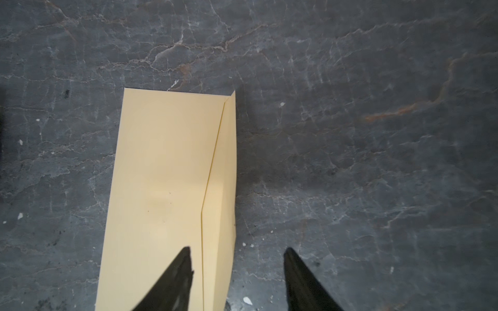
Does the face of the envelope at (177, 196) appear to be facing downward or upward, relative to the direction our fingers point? upward
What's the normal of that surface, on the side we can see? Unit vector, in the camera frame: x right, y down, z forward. x=0.03, y=-0.09, z=-1.00
